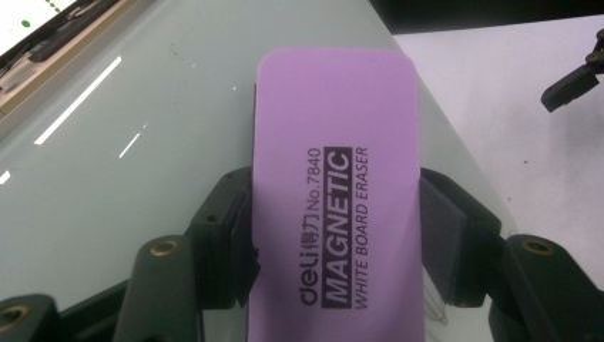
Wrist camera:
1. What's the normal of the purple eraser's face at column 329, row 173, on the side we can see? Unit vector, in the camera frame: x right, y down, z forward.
x=-0.01, y=-0.16, z=-0.99
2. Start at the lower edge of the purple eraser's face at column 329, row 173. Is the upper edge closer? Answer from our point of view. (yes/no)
no
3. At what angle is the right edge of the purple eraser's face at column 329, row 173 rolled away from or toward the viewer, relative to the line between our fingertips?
toward by 1 degree
